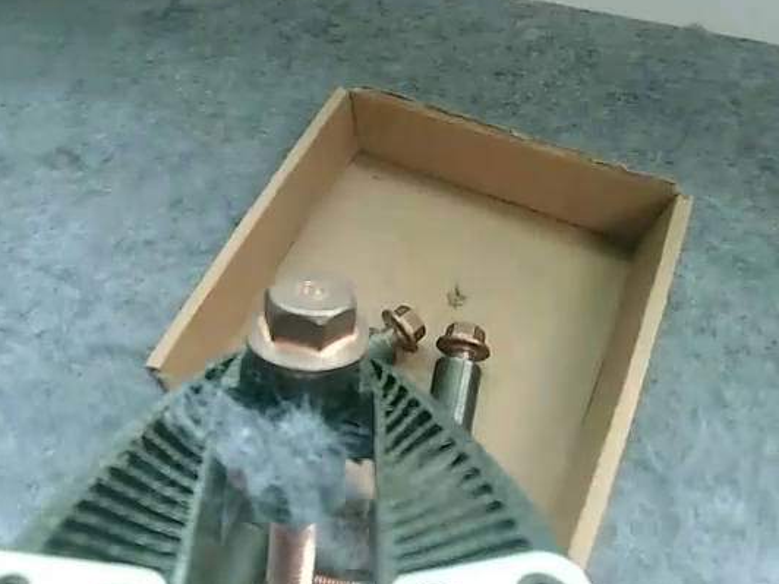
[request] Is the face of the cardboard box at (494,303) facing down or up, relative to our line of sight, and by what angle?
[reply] Up by 30°.
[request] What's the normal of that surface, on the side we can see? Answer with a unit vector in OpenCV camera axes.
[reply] [0.02, -0.51, -0.86]
